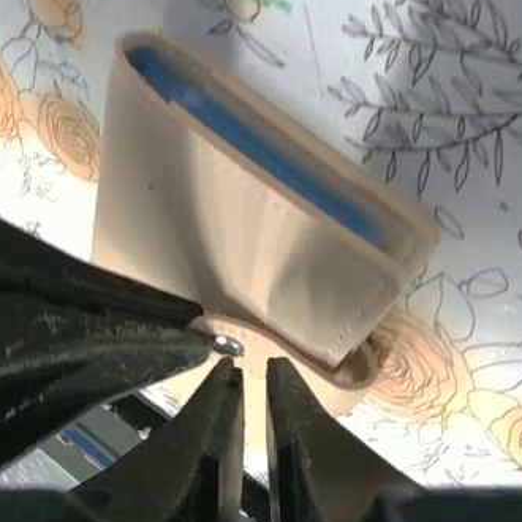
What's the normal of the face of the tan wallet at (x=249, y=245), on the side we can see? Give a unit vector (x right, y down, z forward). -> [-0.51, 0.55, -0.66]
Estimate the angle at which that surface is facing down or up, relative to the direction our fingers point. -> 9° up
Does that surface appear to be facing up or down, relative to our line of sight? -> Down
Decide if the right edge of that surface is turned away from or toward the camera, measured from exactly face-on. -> Toward
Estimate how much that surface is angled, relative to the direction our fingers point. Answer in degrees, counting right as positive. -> -31
